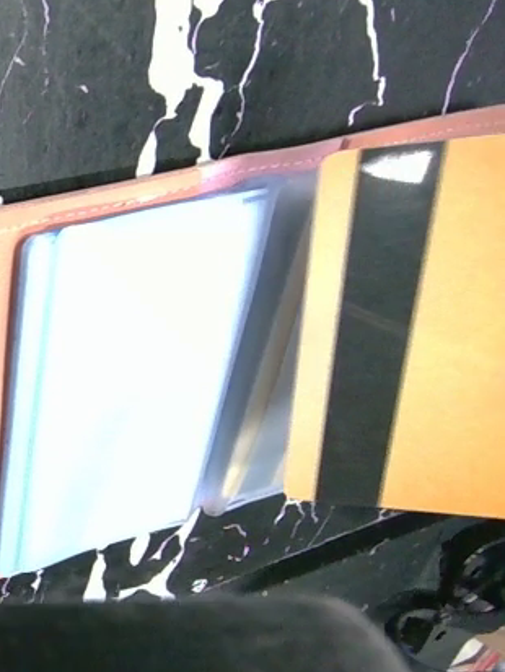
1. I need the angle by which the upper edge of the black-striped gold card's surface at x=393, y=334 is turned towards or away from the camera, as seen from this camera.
23° towards.
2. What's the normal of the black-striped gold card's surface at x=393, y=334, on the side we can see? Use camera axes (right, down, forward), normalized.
(0.02, 0.38, -0.93)
